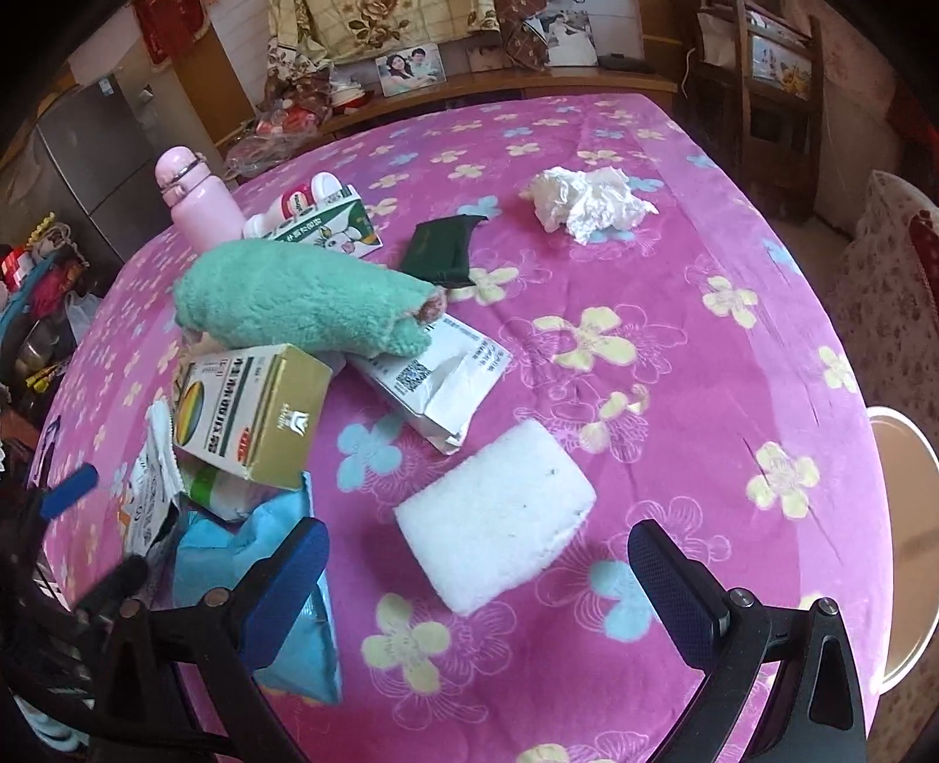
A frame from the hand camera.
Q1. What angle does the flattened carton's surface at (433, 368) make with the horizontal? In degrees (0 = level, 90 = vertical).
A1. 2 deg

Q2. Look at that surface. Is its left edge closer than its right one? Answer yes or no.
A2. No

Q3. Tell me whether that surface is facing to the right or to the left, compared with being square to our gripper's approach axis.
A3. Left

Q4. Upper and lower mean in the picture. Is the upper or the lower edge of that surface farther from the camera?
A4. Upper

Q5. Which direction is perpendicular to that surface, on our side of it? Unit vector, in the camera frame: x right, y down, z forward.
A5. (-0.25, -0.54, -0.80)

